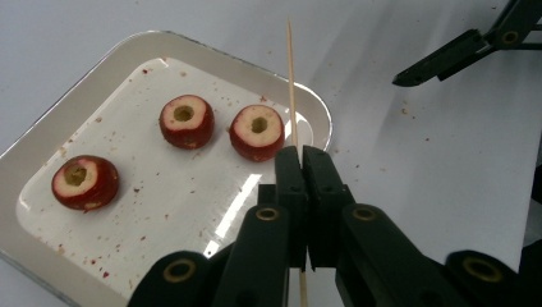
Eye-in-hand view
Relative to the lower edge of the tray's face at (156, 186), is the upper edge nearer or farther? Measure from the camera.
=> Farther.
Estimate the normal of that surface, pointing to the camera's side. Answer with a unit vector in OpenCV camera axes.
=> x=0.00, y=-0.43, z=-0.91
